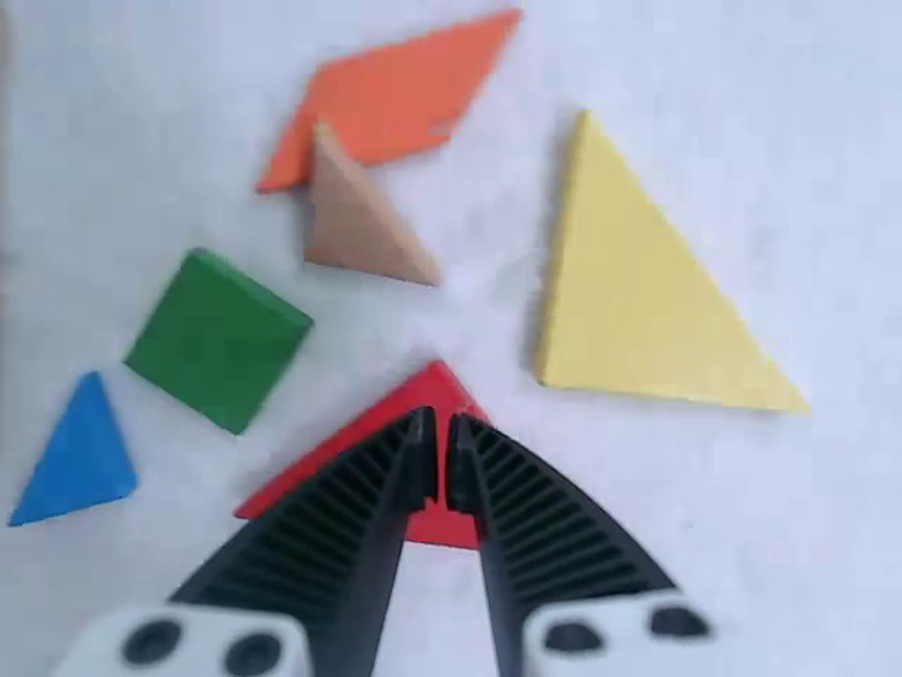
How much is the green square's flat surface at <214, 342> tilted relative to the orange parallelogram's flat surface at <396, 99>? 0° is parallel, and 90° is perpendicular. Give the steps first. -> Normal (right, down, forward): (0.03, 0.25, -0.97)
Other normal: (0.01, 0.18, -0.98)
Result: 4 degrees
